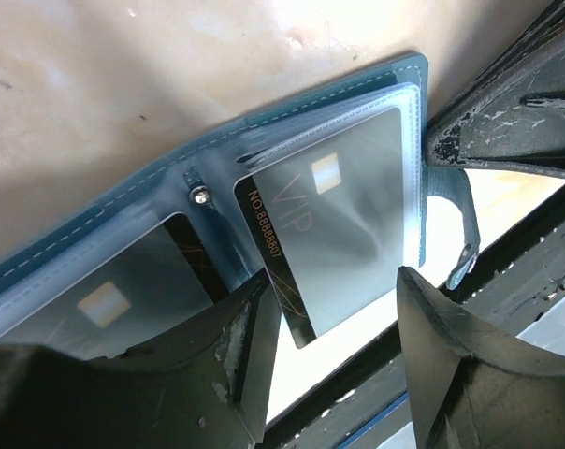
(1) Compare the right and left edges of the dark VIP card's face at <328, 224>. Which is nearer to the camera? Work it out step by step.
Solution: Normal (right, down, forward): [0.41, 0.55, -0.73]
Result: Left.
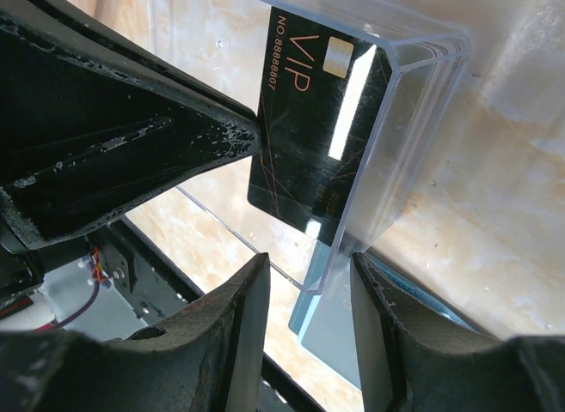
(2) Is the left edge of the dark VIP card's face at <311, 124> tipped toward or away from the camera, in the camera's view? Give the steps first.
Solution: Normal (right, down, forward): [-0.59, 0.41, -0.69]
Result: Away.
